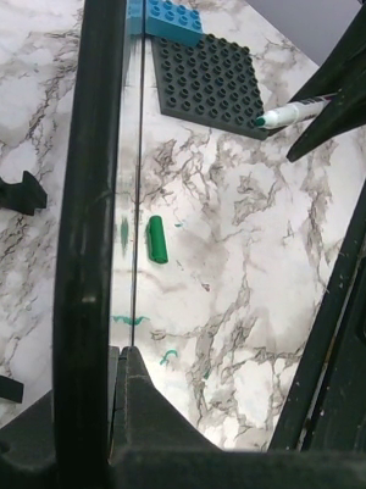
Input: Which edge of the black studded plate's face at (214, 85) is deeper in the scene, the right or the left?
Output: the right edge
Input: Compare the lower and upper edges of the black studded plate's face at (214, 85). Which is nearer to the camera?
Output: the lower edge
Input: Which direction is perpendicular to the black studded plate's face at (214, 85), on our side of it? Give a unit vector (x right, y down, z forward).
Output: (0.48, -0.45, -0.75)
